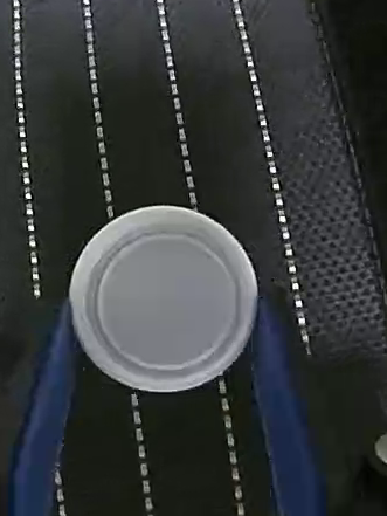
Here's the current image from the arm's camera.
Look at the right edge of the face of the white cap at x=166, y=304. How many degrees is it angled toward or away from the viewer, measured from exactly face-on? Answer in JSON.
{"direction": "toward", "degrees": 12}
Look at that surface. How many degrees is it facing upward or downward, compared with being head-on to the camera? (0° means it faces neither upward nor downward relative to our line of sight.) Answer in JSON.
{"direction": "up", "degrees": 5}
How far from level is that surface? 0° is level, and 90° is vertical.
6 degrees
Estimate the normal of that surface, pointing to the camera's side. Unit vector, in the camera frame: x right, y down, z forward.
x=-0.16, y=-0.14, z=-0.98
